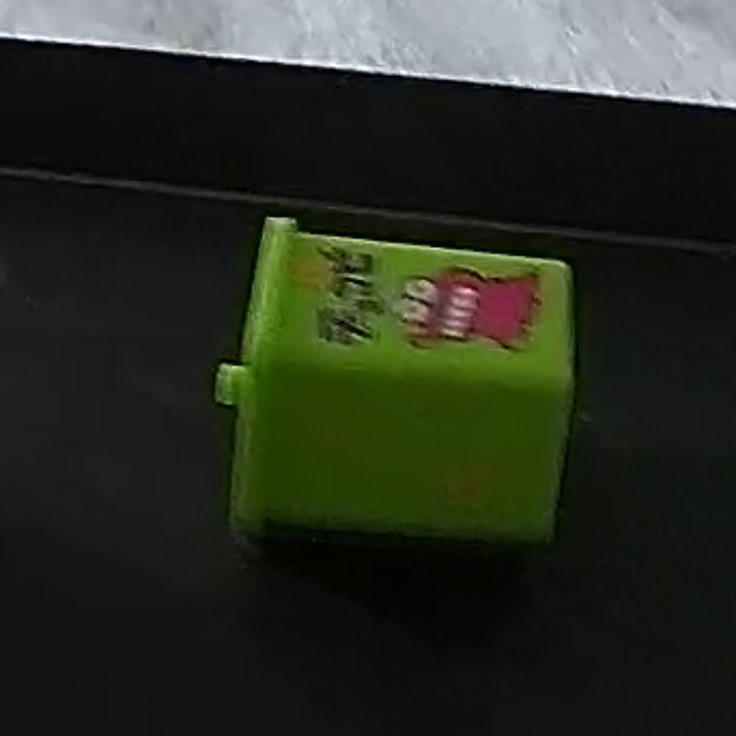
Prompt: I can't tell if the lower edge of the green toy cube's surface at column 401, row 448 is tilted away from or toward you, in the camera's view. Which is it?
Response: away

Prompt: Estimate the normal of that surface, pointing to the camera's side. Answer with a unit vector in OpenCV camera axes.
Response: [-0.03, 0.43, -0.90]

